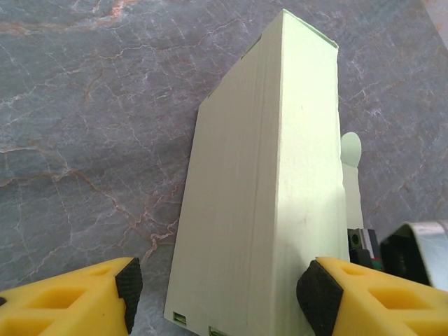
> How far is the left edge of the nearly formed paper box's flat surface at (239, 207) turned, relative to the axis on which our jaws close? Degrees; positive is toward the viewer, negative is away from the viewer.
-58
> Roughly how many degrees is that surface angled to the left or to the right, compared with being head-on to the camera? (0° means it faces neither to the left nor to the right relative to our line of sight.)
59 deg left.
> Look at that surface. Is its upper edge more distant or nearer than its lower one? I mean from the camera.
More distant.
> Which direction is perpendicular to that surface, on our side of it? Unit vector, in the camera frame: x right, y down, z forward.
x=-0.86, y=-0.27, z=-0.43
